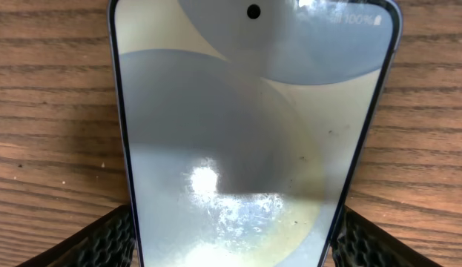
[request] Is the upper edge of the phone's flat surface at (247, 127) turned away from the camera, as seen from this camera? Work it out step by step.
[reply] Normal (right, down, forward): x=-0.03, y=0.38, z=-0.93
Result: No
